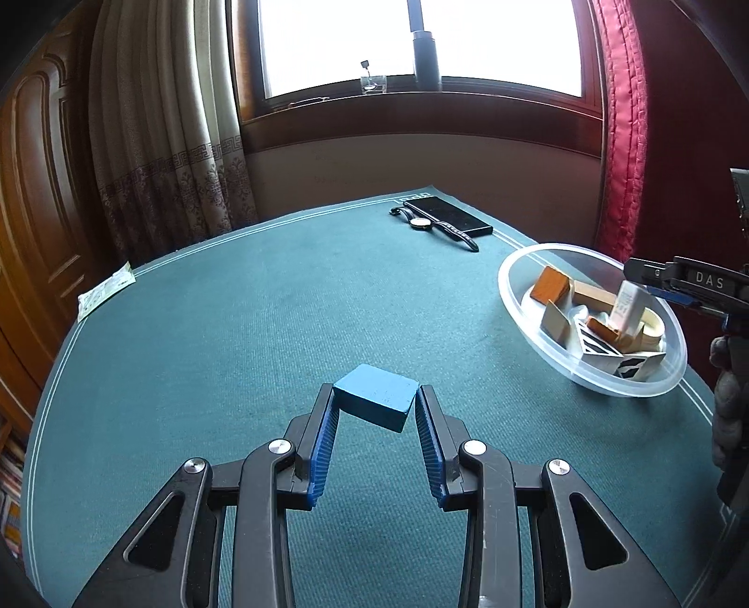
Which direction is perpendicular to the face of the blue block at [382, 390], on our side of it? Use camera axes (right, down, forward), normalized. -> [0.17, -0.94, -0.31]
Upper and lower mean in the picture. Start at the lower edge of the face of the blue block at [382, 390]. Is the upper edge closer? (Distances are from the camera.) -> no
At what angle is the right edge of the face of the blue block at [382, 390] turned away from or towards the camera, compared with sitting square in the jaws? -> away by 9 degrees
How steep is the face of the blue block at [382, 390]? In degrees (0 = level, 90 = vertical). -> 24 degrees
